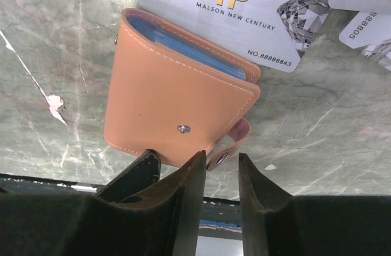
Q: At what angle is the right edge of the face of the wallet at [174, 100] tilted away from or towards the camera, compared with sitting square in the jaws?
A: 5 deg towards
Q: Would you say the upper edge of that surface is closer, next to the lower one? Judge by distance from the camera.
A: yes
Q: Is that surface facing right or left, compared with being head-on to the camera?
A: left
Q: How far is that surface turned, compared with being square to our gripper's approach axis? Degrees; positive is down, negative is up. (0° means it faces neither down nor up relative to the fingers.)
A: 1
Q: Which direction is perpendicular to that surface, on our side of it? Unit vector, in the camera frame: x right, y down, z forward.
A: [-0.18, 0.77, -0.61]
